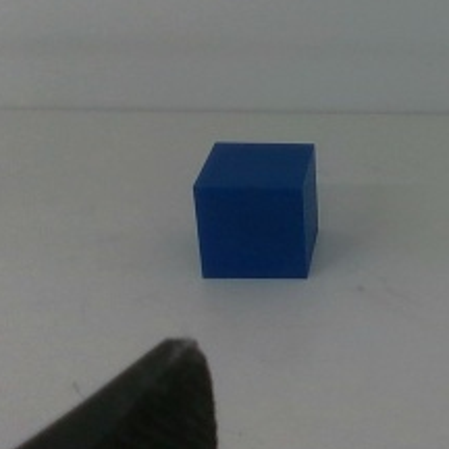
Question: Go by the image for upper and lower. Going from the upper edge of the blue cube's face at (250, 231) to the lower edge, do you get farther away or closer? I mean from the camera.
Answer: farther away

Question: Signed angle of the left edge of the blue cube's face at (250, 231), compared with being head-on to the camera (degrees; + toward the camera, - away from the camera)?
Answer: -10

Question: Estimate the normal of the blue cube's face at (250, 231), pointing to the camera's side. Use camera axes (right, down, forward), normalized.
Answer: (-0.16, 0.59, -0.79)

